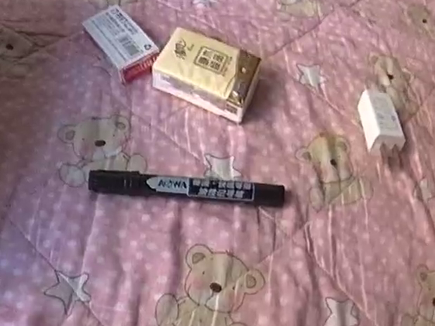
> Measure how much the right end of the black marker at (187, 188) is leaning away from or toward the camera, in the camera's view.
6° away
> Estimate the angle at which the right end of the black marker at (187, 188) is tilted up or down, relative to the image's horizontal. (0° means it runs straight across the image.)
5° down
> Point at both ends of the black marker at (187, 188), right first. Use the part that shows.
(285, 196) and (87, 180)
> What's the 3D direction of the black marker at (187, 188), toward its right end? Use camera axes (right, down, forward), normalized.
x=0.98, y=0.07, z=0.16
